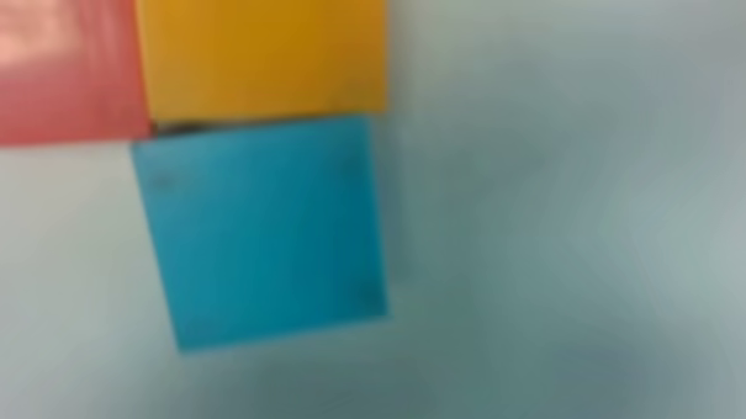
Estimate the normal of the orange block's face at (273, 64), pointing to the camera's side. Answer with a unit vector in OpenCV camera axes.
(0.19, 0.18, -0.96)
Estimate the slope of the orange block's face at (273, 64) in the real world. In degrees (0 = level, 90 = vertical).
2°.
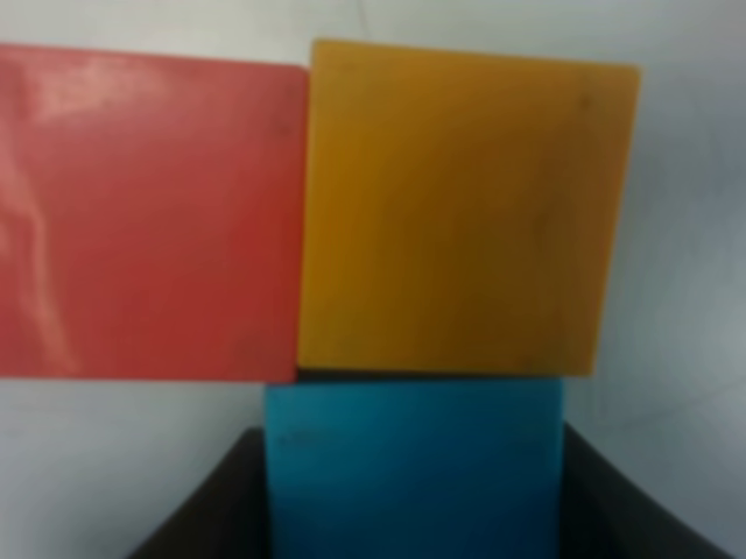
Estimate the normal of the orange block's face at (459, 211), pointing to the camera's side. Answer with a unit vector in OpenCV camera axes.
(0.05, 0.19, -0.98)
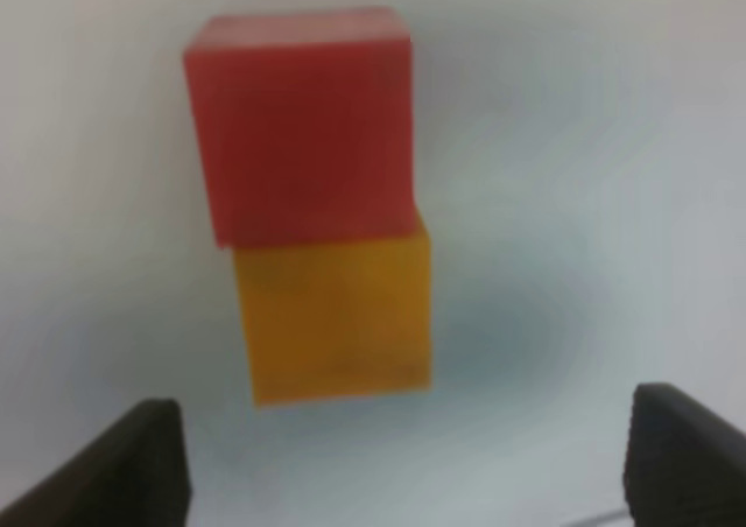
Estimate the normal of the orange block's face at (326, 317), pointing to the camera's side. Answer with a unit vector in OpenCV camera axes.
(0.11, 0.45, -0.89)
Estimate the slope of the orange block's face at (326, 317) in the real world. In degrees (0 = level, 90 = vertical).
2°.
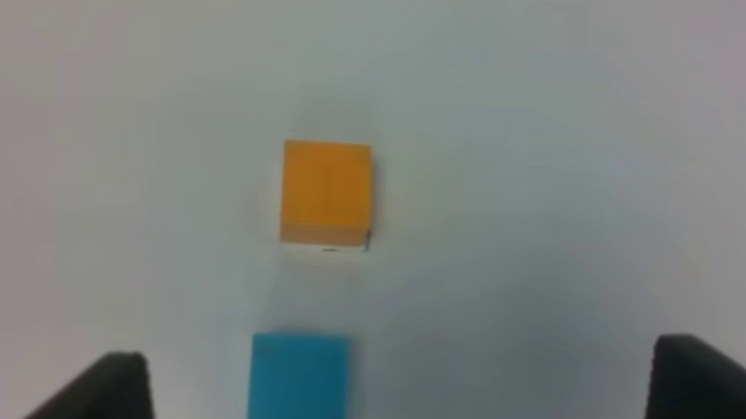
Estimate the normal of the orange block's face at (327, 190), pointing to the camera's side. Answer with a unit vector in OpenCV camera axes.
(0.14, -0.29, -0.95)
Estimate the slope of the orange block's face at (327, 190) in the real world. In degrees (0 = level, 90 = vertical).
0°.
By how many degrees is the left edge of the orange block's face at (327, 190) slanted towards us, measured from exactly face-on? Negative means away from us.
5
